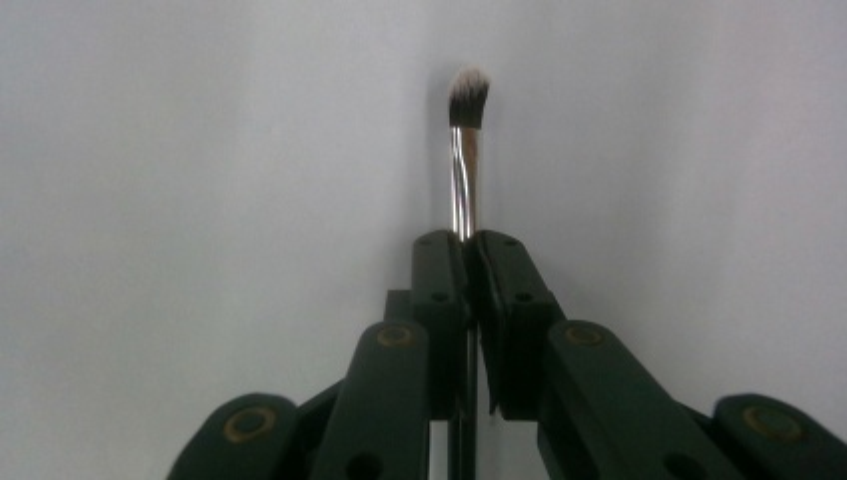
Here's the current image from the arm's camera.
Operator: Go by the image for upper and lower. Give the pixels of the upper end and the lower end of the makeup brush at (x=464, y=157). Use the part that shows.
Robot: (x=467, y=68) and (x=462, y=241)
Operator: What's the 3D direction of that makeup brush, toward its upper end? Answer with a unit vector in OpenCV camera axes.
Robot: x=0.01, y=-0.99, z=-0.17
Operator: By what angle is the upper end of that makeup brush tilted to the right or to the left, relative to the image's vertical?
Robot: right by 1°
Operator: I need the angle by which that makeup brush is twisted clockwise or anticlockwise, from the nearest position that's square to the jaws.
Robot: clockwise by 1°
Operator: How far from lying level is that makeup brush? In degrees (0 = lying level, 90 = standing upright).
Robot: 3°
